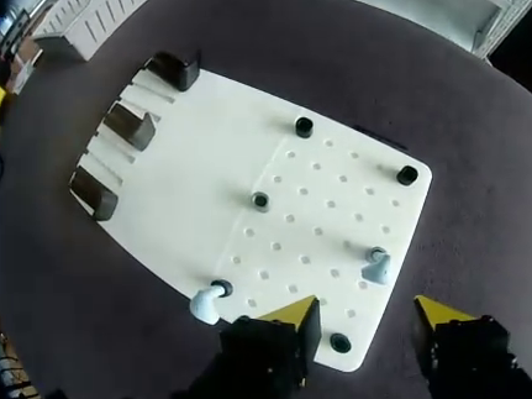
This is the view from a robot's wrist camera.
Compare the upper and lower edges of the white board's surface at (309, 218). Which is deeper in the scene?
Upper.
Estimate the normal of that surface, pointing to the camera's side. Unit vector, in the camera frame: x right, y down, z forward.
(-0.14, -0.27, -0.95)
